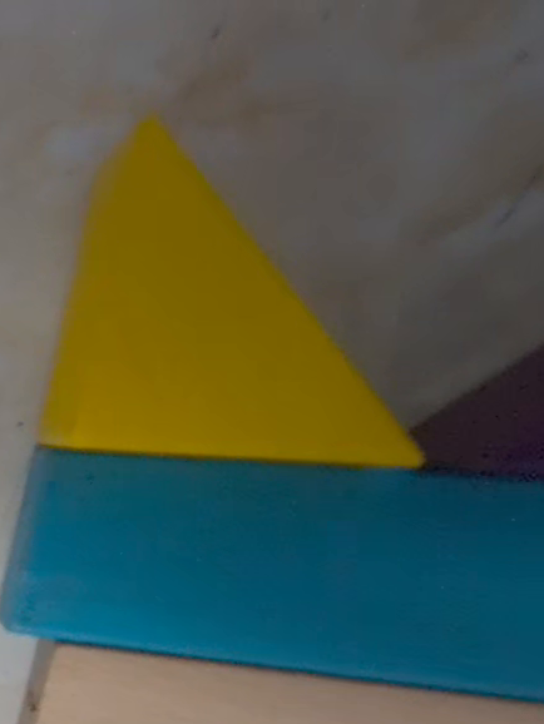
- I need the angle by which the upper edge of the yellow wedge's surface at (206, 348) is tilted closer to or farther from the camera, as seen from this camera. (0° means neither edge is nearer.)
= 2° farther
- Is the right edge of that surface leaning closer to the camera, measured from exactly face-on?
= No
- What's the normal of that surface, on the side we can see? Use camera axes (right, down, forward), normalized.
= [0.29, -0.01, -0.96]
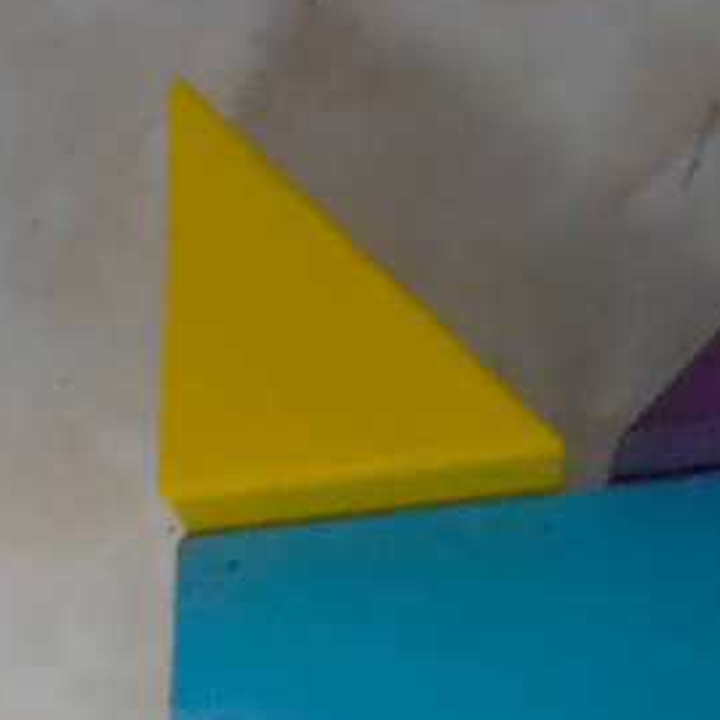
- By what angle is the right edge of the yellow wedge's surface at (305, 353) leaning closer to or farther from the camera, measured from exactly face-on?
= 7° closer
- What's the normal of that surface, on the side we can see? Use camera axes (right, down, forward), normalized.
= [-0.08, -0.28, -0.96]
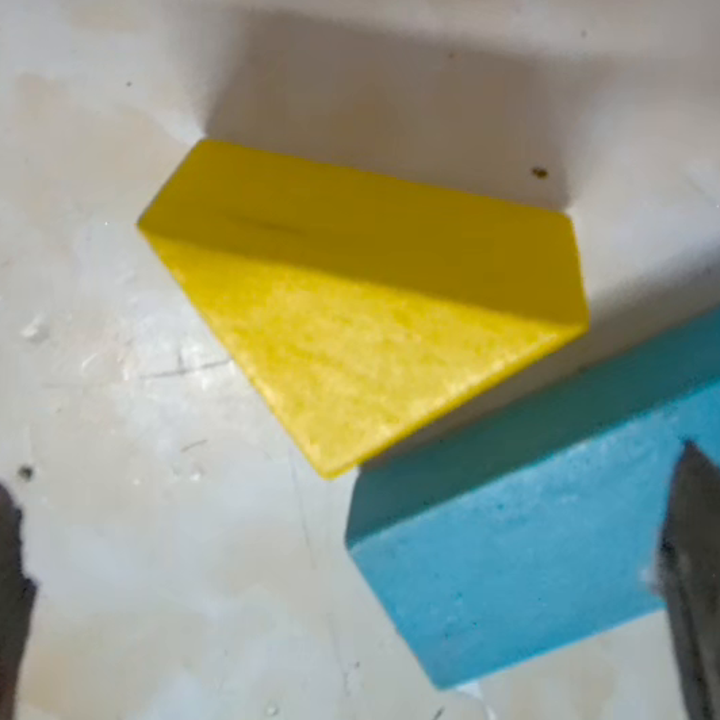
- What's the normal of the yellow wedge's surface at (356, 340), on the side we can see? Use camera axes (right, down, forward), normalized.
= [-0.14, 0.55, -0.83]
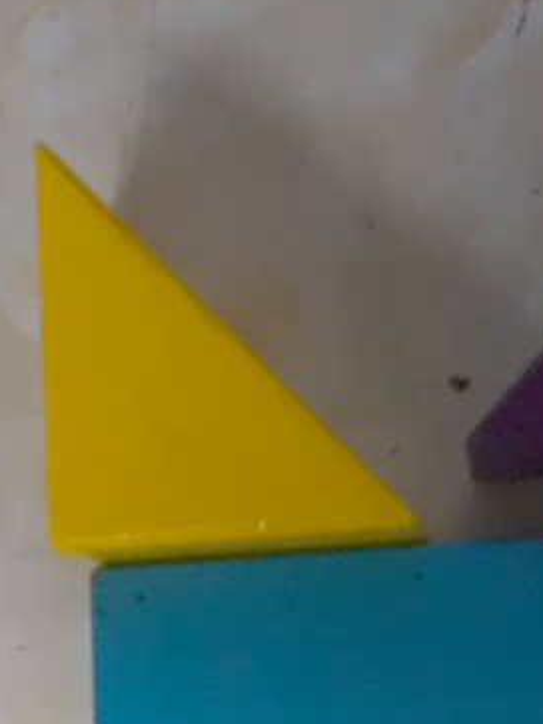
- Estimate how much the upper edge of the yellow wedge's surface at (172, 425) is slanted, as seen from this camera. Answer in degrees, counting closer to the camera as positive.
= -11
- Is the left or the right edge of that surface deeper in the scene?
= Left
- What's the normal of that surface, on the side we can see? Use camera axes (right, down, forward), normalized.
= [-0.16, -0.23, -0.96]
